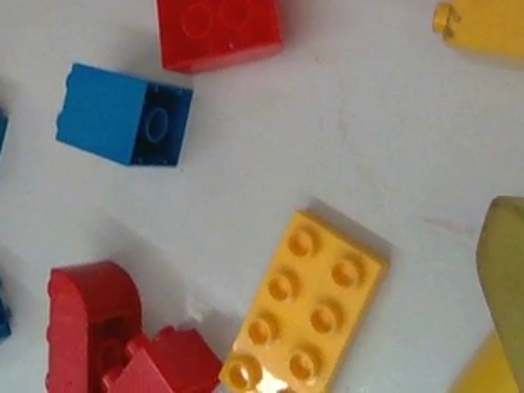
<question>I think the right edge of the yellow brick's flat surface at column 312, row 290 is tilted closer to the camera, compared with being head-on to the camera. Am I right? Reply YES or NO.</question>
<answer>YES</answer>
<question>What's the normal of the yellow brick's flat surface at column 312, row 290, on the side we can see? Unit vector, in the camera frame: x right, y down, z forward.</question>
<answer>[-0.45, 0.02, -0.89]</answer>
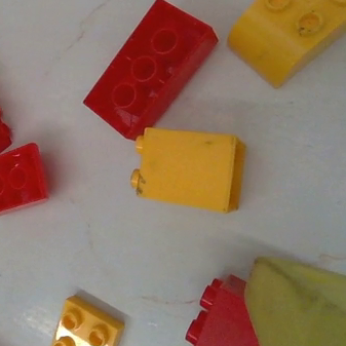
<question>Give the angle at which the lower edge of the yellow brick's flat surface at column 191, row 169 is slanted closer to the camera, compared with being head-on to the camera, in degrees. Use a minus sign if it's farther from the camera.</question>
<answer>2</answer>
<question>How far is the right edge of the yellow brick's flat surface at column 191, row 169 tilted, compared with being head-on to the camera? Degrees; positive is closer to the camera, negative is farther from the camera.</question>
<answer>13</answer>
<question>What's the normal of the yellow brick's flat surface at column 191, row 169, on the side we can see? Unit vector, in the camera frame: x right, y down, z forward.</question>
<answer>[-0.26, -0.03, -0.97]</answer>
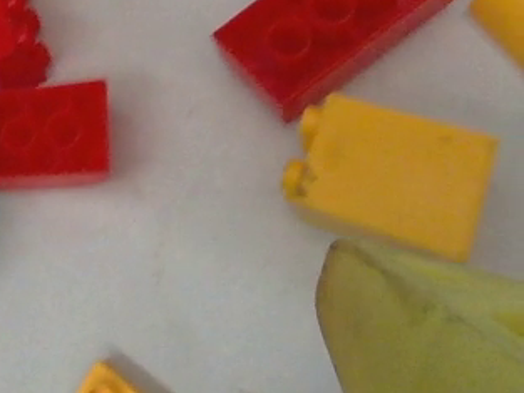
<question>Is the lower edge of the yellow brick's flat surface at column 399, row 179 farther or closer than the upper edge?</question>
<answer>Closer</answer>
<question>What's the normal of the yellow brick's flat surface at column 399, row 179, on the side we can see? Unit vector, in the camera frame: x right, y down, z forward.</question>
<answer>[-0.09, -0.18, -0.98]</answer>
